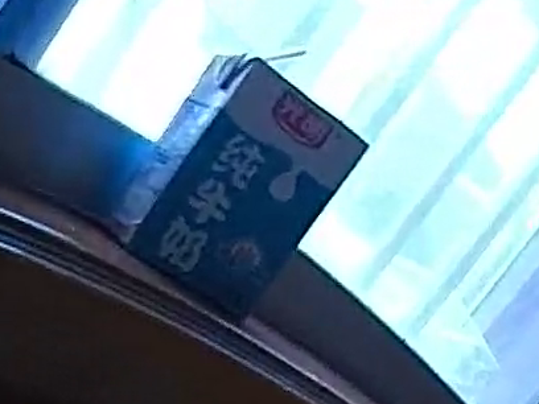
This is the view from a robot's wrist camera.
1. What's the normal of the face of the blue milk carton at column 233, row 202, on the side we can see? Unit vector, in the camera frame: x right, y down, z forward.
x=0.43, y=0.23, z=-0.87
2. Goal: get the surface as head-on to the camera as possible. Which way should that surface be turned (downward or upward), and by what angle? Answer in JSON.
{"turn": "up", "degrees": 14}
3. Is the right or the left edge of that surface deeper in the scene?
Right.
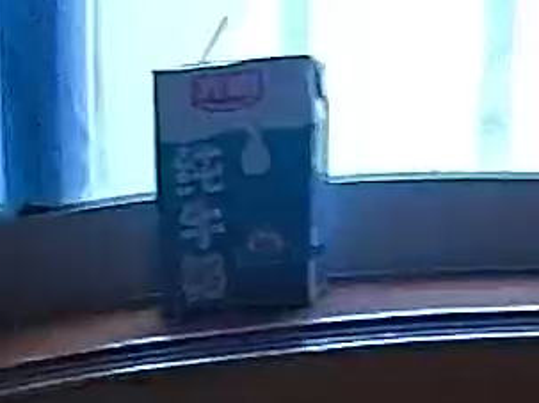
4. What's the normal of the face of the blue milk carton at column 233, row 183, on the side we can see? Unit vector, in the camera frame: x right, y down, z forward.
x=-0.24, y=0.06, z=-0.97
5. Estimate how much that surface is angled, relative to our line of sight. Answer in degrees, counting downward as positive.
3
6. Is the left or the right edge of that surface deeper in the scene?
Left.
